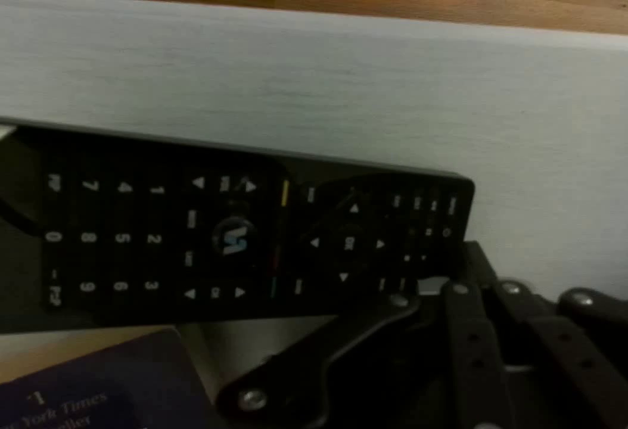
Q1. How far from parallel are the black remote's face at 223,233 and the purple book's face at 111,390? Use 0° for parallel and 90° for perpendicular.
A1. 7°.

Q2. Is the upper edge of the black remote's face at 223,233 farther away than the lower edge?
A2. No.

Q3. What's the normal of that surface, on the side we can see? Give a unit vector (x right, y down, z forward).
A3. [0.14, 0.21, -0.97]

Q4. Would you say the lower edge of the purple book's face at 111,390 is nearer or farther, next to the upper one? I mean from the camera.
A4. Farther.

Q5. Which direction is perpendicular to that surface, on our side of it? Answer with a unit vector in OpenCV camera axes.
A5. [0.02, 0.18, -0.98]

